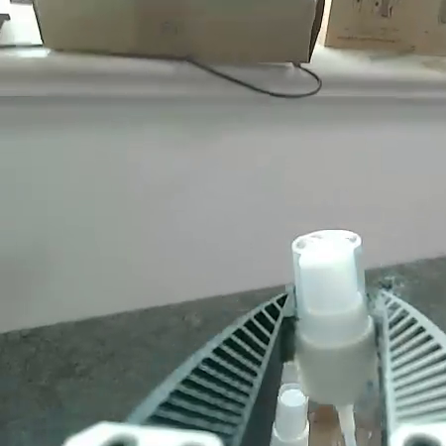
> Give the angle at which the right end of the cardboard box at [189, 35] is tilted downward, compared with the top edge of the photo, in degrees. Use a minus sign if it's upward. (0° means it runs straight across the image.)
1
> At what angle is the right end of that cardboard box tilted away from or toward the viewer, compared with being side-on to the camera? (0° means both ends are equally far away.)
toward by 3°
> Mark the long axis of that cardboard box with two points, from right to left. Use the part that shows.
[320, 38] and [39, 33]
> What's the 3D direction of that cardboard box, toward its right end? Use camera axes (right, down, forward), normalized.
(1.00, -0.06, -0.02)
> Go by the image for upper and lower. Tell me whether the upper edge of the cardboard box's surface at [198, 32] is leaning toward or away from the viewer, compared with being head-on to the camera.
toward
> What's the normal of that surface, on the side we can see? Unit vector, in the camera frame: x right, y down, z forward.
(0.03, 0.72, -0.70)
